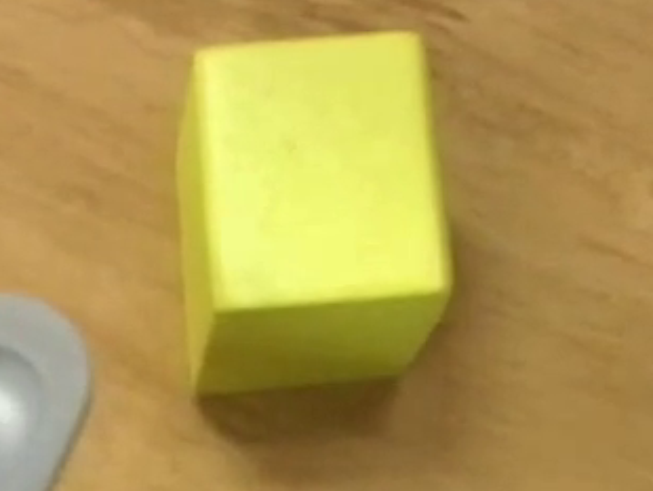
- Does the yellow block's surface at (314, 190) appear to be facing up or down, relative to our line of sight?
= Up.
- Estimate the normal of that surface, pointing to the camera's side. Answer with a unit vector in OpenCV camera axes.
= (0.00, -0.41, -0.91)
